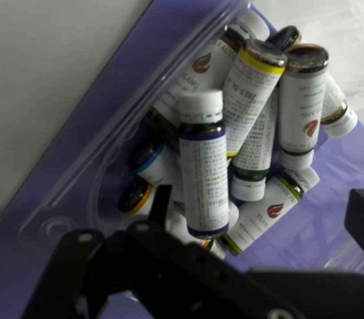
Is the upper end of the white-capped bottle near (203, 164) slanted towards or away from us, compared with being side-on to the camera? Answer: Towards us
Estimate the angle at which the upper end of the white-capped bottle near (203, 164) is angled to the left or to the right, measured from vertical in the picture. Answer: To the left by 3°
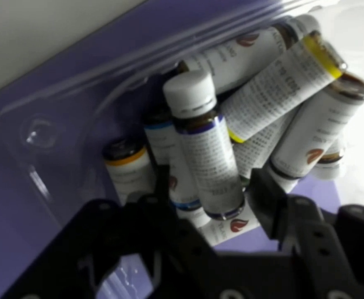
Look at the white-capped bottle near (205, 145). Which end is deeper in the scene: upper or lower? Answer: The lower end
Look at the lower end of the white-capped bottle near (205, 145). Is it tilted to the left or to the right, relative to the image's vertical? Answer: To the right
